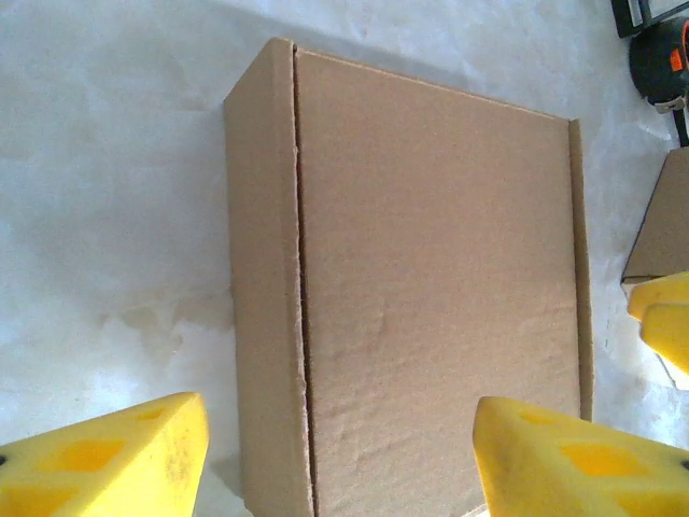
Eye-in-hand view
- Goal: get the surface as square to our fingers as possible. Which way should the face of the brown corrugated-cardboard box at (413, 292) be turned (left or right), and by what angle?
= turn it left by 37 degrees
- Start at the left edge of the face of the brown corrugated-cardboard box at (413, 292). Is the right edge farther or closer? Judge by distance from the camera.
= farther
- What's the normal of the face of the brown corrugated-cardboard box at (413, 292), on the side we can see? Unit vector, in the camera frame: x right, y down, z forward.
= [0.56, -0.03, -0.82]
